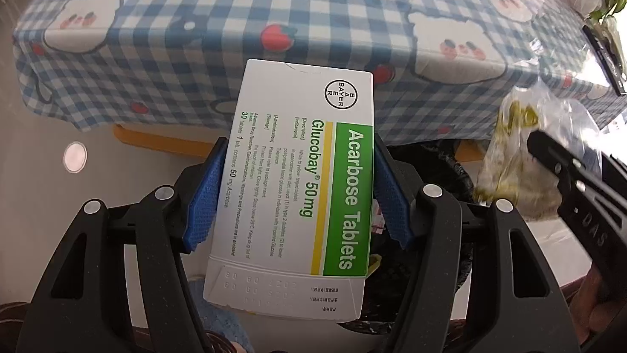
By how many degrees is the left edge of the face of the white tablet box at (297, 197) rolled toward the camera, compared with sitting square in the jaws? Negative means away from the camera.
0
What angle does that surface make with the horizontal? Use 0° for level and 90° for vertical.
4°
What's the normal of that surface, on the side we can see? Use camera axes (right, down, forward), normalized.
x=0.07, y=-0.19, z=-0.98
